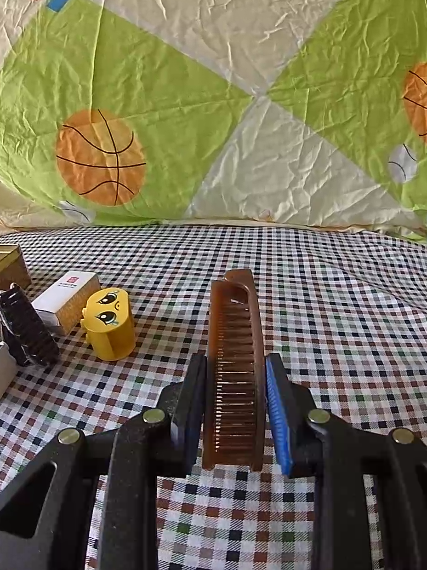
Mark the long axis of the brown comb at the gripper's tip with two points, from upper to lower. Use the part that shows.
234,269 and 236,470

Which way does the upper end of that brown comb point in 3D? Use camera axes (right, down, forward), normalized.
x=0.04, y=-0.80, z=0.59

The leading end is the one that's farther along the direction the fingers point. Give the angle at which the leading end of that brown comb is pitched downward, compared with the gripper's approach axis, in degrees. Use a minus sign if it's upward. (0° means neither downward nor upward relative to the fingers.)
-39

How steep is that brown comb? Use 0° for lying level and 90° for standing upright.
21 deg.

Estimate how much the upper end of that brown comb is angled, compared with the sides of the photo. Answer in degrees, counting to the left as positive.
0

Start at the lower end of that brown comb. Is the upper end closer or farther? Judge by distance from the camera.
Farther.

